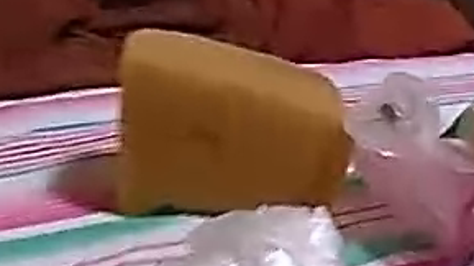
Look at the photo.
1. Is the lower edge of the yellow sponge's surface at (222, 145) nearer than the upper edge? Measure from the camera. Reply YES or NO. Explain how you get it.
Normal (right, down, forward): (0.01, 0.25, -0.97)
Result: NO
